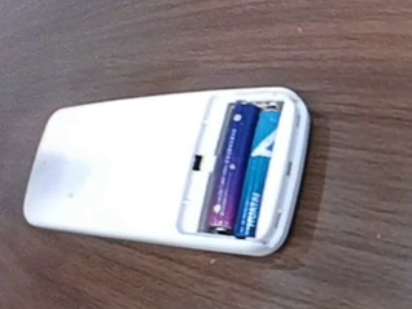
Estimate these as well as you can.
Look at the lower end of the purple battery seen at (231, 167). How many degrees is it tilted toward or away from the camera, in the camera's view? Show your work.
Ends: lower (219, 232); upper (246, 103)
Axis, upper to lower (right, down, forward): [-0.21, 0.94, -0.28]
Result: toward by 16 deg
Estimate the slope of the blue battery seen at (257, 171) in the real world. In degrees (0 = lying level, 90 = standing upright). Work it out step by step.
Ends: upper (273, 104); lower (244, 238)
Axis, lower to upper (right, down, forward): [0.23, -0.93, 0.29]
Up: [-0.55, -0.37, -0.75]
Result: 0 deg
